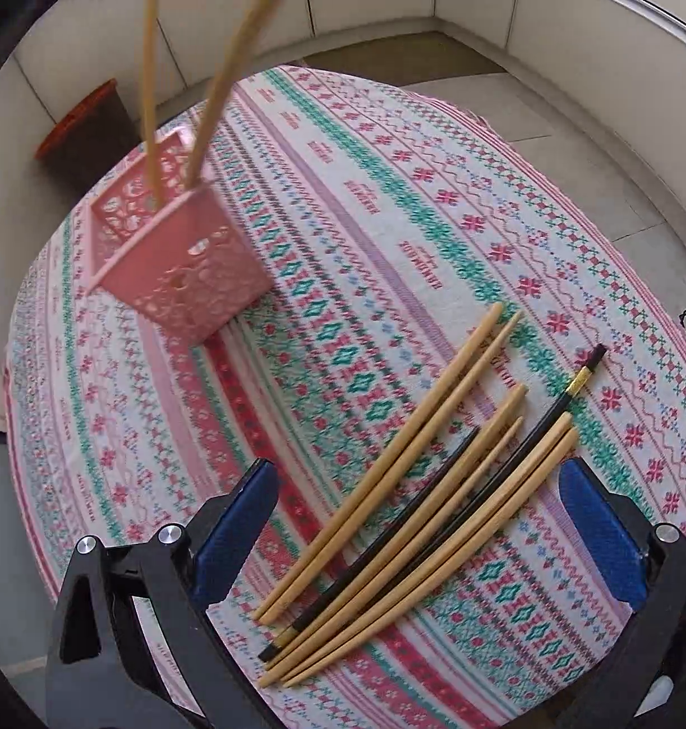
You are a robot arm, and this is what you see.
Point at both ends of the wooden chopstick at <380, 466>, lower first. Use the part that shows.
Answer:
<254, 620> and <503, 305>
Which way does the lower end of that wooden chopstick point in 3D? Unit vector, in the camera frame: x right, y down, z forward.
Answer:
(-0.64, 0.76, -0.09)
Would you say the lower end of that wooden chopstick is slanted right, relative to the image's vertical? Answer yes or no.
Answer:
No
